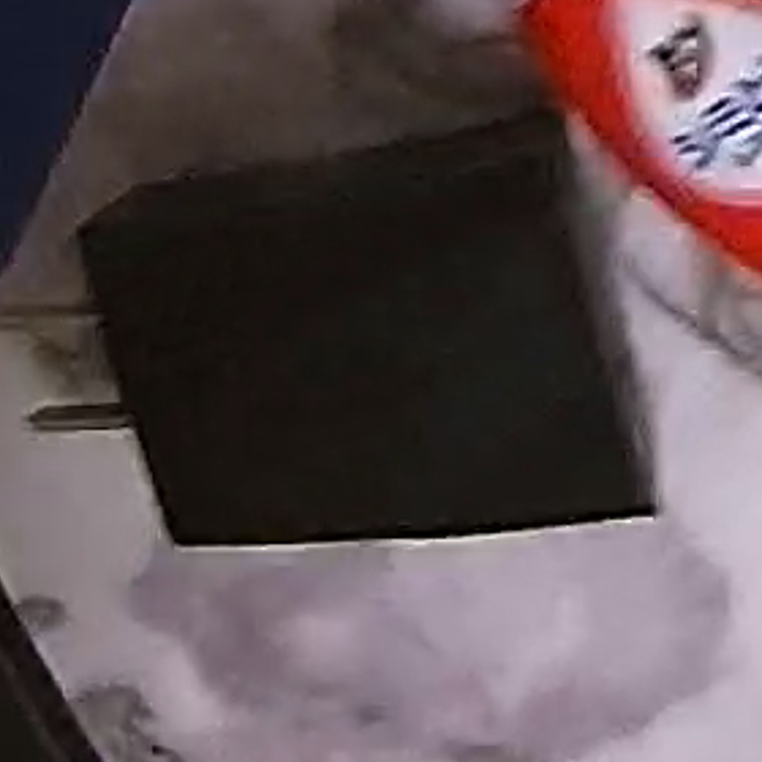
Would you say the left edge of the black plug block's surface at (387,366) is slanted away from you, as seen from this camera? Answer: yep
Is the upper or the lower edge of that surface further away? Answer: lower
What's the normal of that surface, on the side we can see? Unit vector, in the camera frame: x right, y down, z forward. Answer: x=-0.22, y=0.36, z=-0.91
